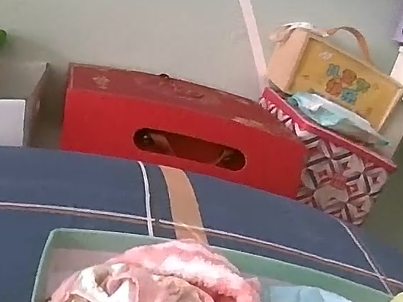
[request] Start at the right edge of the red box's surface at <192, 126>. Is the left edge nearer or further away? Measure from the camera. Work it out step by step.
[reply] Normal (right, down, forward): [0.31, 0.01, -0.95]
Result: Nearer.
